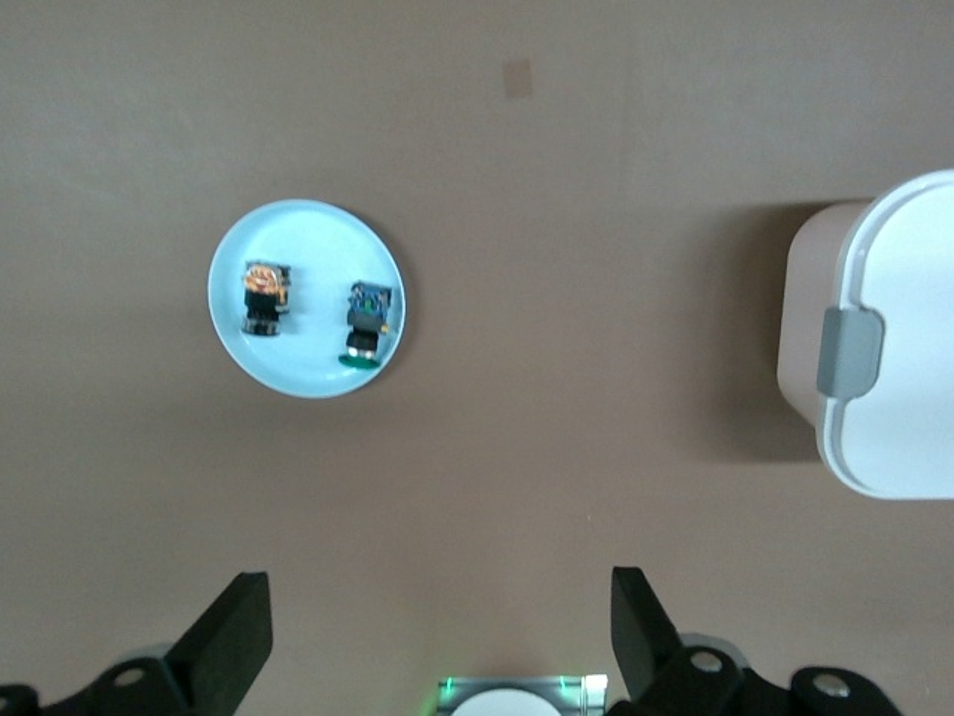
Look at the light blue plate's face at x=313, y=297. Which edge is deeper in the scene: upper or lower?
lower
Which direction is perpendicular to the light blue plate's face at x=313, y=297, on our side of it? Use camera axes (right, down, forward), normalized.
x=-0.03, y=0.27, z=-0.96
